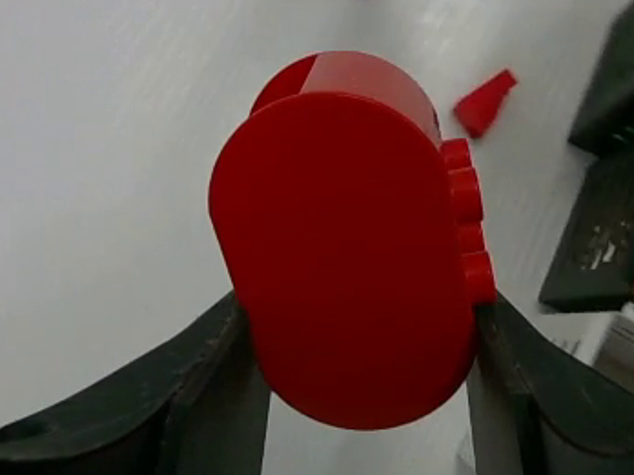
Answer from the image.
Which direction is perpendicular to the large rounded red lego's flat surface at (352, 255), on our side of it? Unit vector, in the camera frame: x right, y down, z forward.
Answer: x=-0.06, y=0.48, z=-0.88
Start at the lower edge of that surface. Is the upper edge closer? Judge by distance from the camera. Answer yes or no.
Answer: Yes
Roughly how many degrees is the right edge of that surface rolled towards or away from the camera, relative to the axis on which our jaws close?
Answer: Away by 2 deg
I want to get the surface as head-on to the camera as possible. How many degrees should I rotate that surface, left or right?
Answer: Turn it right by 1 deg
